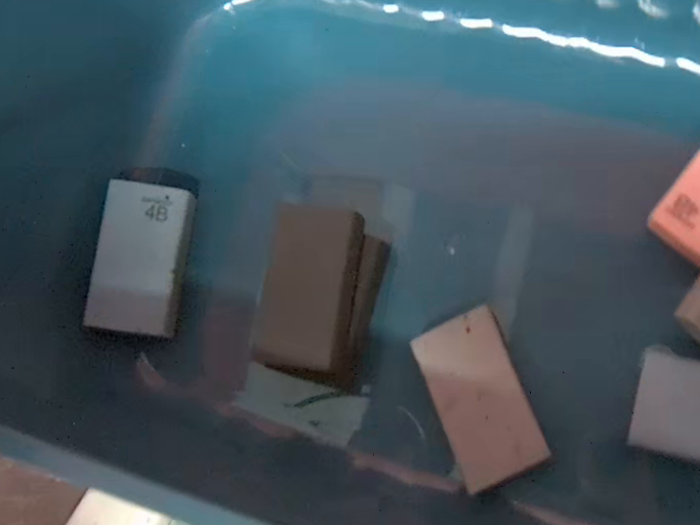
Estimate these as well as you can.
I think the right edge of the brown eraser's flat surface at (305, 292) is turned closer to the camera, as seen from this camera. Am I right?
yep
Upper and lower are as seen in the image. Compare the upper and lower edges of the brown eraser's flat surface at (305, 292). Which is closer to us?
the lower edge
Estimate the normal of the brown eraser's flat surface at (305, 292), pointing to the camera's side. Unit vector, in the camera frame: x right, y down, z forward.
(-0.34, -0.27, -0.90)
